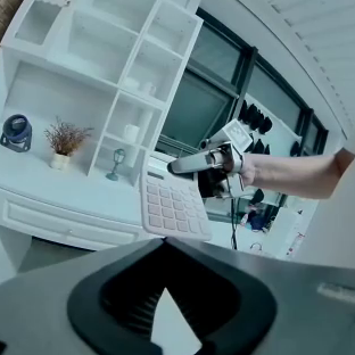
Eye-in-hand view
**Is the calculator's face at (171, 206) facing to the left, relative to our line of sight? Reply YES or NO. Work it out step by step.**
Normal (right, down, forward): [0.54, -0.59, -0.60]
Result: NO

